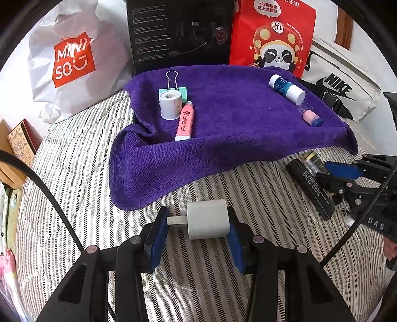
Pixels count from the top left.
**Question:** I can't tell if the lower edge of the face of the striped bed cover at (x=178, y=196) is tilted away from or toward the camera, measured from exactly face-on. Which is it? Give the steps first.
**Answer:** Normal (right, down, forward): x=0.02, y=-0.61, z=-0.79
Result: Toward.

